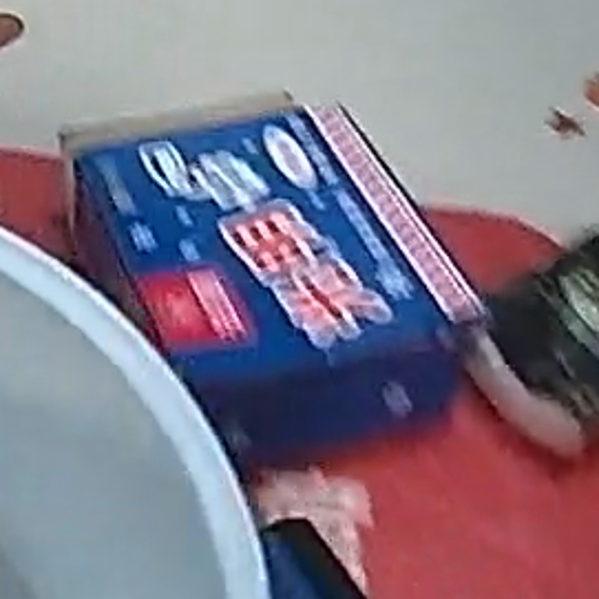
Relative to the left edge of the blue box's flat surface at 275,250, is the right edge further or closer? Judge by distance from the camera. Further
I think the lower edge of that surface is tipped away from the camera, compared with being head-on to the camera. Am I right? No
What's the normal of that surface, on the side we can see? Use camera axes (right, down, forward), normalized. x=0.15, y=-0.70, z=-0.70
